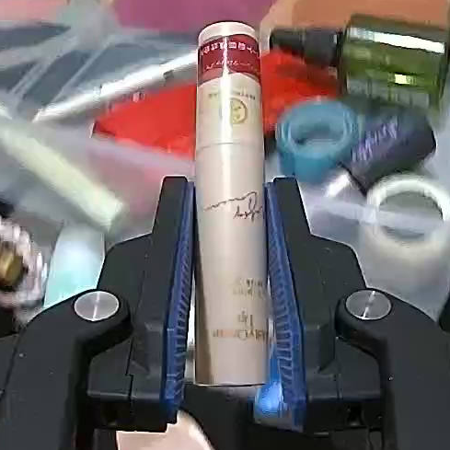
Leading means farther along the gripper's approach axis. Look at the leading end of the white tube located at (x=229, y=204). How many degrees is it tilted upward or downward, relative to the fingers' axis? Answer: 45° up
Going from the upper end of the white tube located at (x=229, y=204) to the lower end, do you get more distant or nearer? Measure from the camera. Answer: nearer
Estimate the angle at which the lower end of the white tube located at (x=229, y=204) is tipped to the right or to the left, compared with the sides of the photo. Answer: 1° right
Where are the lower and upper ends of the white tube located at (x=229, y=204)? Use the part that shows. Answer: (x=231, y=385) and (x=227, y=22)
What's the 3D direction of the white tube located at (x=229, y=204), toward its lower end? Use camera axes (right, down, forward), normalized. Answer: (0.01, 0.97, -0.23)
